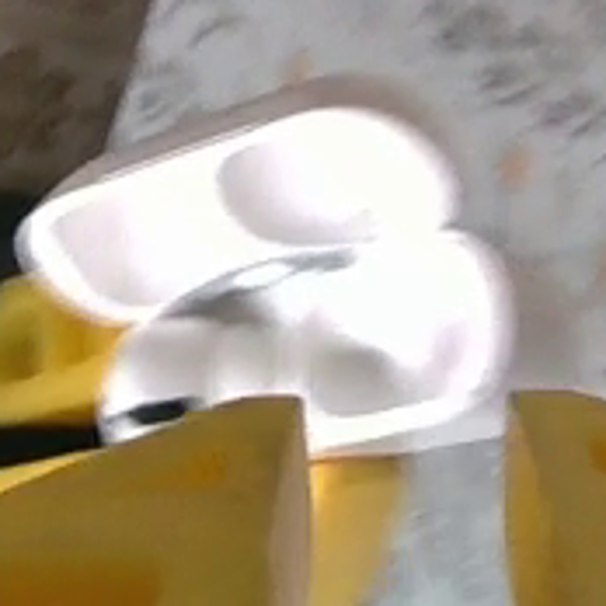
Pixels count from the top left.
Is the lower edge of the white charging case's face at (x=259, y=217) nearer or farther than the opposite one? farther
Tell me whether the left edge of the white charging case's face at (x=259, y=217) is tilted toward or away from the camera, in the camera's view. away
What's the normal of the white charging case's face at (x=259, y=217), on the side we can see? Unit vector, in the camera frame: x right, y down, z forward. (-0.27, 0.70, -0.67)
